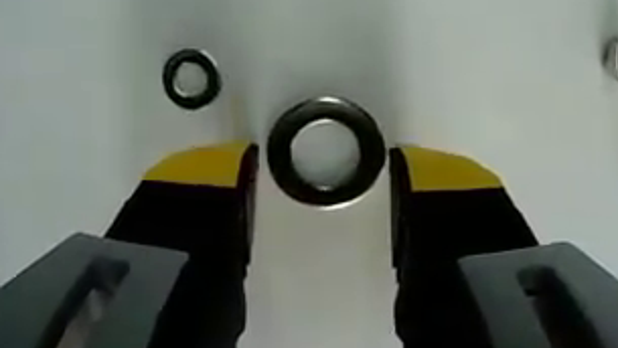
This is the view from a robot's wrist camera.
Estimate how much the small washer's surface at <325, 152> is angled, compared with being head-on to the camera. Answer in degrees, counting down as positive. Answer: 11
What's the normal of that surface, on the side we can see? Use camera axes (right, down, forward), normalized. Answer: (-0.02, 0.24, -0.97)
